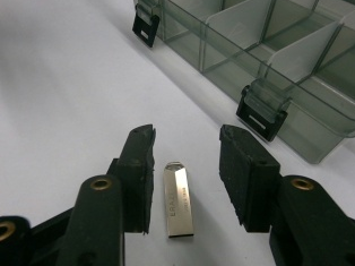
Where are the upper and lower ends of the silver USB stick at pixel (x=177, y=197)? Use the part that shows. (x=173, y=162) and (x=180, y=236)
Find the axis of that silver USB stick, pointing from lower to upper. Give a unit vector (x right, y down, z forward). (-0.09, -0.83, 0.55)
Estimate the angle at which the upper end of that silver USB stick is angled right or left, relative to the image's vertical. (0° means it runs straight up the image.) 5° left
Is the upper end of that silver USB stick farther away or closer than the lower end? farther away
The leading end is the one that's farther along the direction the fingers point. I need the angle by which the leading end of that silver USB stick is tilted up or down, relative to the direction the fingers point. 38° up
